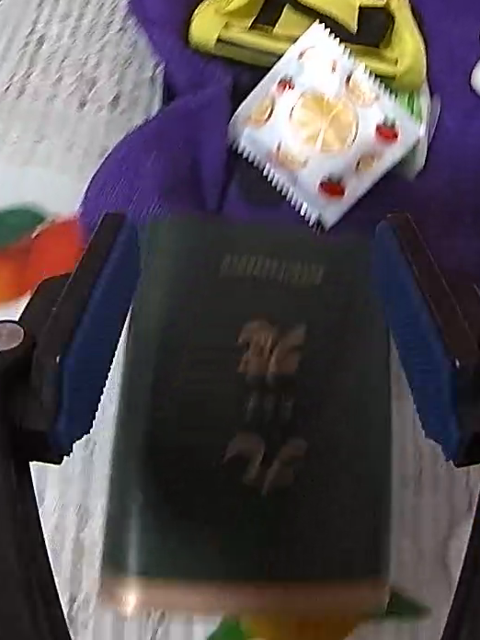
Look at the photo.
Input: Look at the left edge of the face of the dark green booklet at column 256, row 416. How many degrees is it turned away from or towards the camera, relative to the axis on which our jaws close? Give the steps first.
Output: Normal (right, down, forward): x=0.16, y=-0.24, z=-0.96
Line between the fingertips: x=1.00, y=0.01, z=-0.01
Result: towards by 10 degrees
